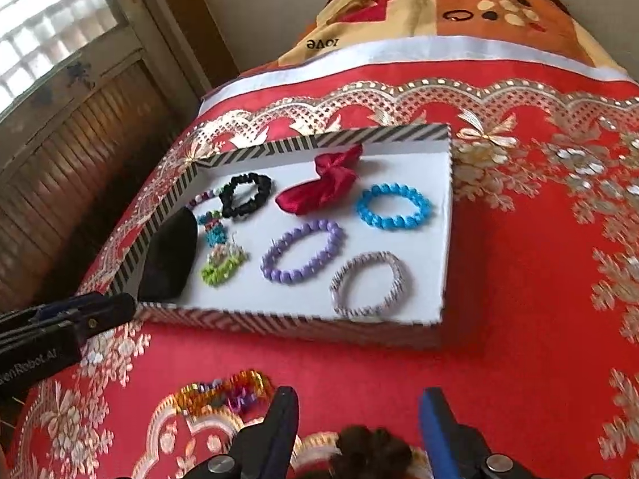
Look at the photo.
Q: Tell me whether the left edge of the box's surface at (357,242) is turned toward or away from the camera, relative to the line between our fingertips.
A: Away from the camera.
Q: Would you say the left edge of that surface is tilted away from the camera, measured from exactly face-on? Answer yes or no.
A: Yes.
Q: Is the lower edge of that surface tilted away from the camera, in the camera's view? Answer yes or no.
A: No.
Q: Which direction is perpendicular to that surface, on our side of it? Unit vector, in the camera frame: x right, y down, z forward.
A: (-0.32, -0.67, -0.67)
